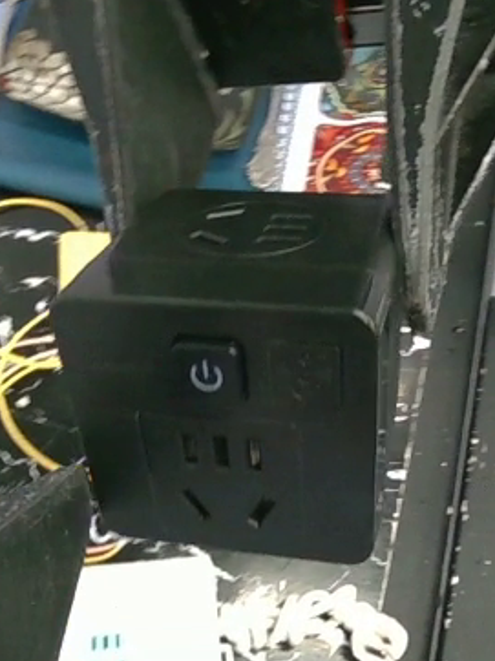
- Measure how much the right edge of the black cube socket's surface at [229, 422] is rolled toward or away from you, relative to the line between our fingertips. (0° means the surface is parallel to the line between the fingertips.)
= 10 degrees toward
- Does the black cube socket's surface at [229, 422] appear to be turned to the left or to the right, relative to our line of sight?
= left
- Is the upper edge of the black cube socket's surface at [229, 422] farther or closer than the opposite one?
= closer
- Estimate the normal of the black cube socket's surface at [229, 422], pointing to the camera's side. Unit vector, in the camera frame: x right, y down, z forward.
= [-0.26, 0.47, -0.84]
